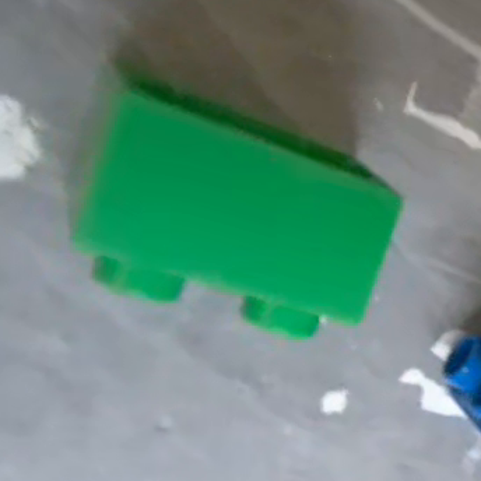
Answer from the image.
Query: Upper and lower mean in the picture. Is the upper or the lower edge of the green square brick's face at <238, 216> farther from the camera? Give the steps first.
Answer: Normal (right, down, forward): x=0.10, y=0.20, z=-0.97
Result: the lower edge
